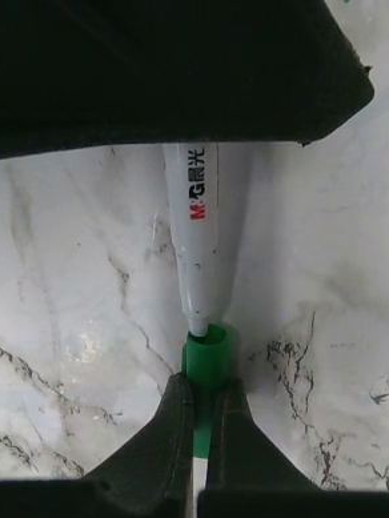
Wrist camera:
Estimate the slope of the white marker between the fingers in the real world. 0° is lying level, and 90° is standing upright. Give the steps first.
Ends: upper (x=190, y=143); lower (x=200, y=336)
Axis, lower to upper (right, down, forward): [-0.04, -0.75, -0.66]
Up: [-0.17, 0.35, -0.92]
Result: 20 degrees
